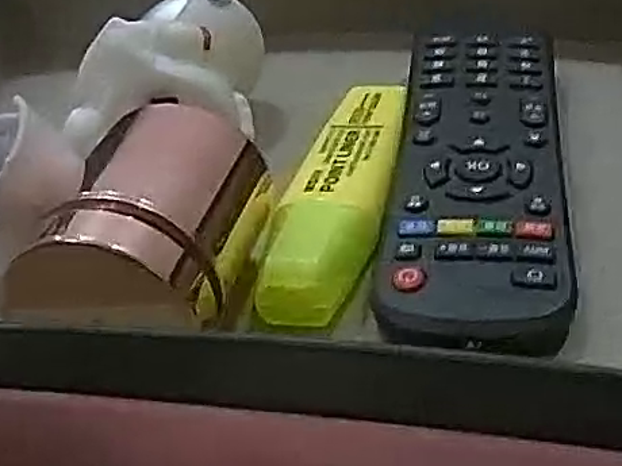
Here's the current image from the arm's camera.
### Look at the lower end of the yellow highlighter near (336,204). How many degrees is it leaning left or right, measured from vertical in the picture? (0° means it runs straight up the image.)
19° left

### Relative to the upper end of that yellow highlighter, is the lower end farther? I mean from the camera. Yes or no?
no

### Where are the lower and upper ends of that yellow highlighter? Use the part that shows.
(293,332) and (380,77)

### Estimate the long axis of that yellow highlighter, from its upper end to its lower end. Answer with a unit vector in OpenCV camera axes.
[-0.21, 0.59, -0.78]

